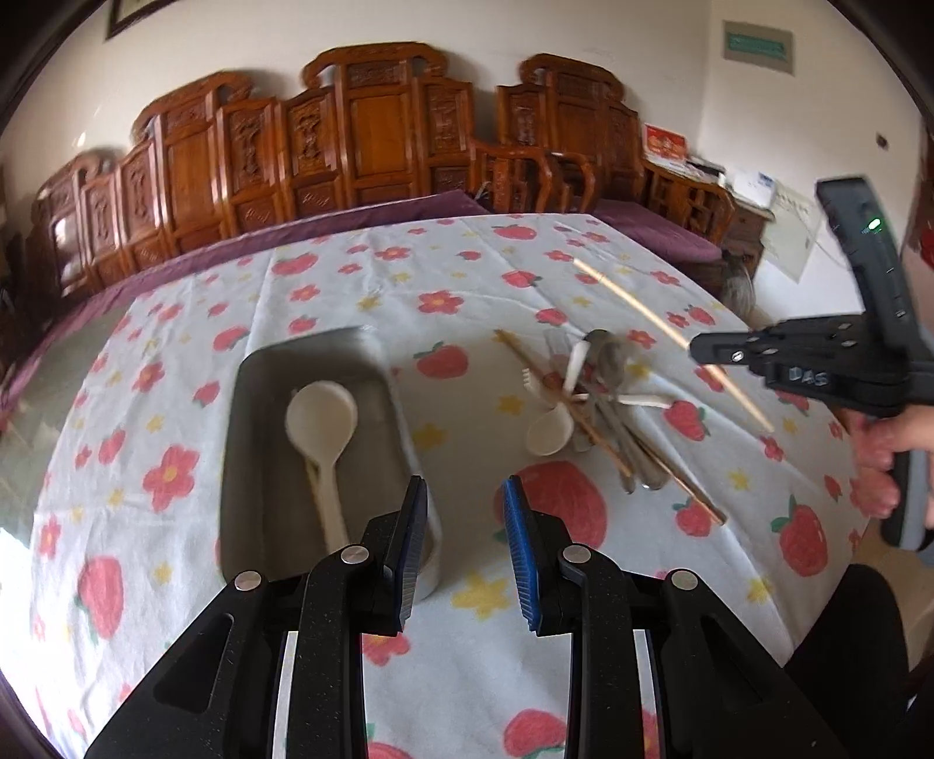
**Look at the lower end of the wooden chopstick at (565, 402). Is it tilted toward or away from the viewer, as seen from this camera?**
Toward

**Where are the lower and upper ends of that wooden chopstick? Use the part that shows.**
(631, 477) and (496, 329)

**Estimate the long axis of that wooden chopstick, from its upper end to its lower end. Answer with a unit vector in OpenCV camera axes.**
x=0.45, y=0.60, z=-0.66

